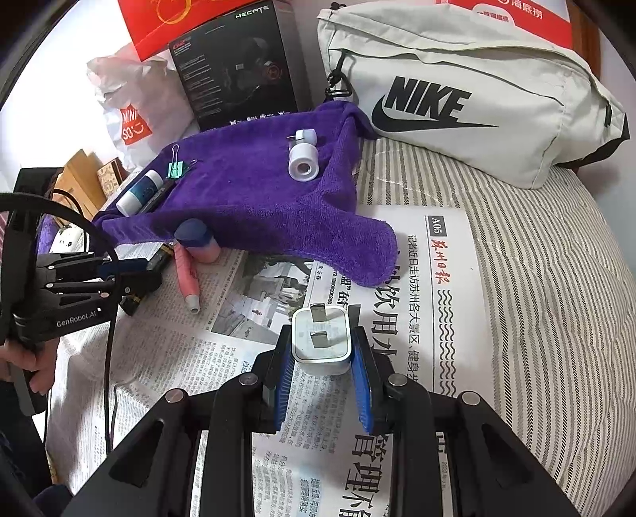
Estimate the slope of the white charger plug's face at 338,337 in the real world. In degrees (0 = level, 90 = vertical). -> 8°
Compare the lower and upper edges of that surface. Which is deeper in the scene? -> upper
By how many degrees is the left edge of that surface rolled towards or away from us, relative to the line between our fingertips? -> 4° away
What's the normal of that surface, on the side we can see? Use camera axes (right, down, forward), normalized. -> [-0.09, -0.53, -0.84]
